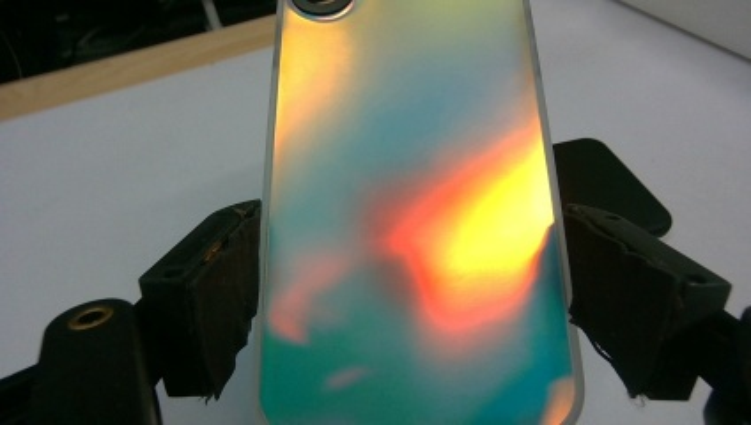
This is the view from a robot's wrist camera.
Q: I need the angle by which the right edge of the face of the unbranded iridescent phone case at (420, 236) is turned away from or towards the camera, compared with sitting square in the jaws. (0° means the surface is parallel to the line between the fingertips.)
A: Towards the camera by 3 deg
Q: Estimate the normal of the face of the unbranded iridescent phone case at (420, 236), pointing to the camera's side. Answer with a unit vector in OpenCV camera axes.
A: (-0.04, -0.18, -0.98)
